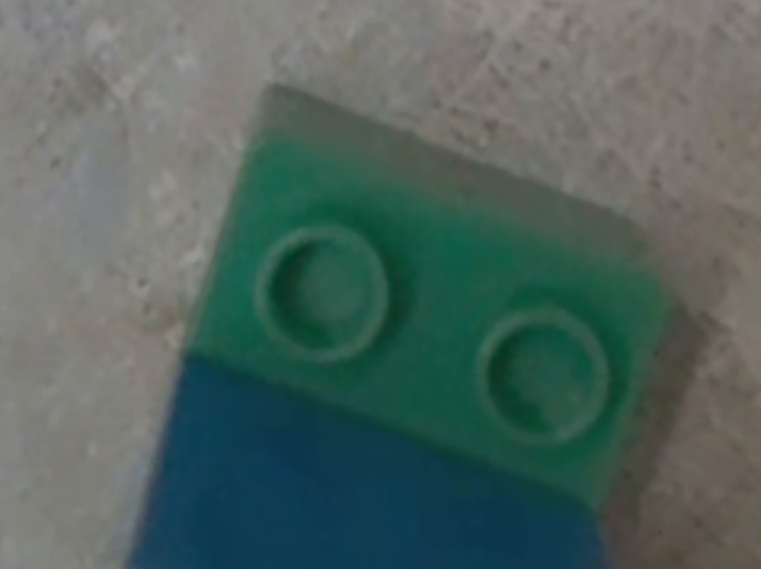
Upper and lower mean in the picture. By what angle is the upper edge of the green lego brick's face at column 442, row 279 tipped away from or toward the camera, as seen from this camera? 0 deg
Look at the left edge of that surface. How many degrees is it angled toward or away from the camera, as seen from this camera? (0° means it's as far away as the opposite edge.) toward by 4 deg
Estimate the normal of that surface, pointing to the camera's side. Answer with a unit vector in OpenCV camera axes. [0.05, 0.00, -1.00]
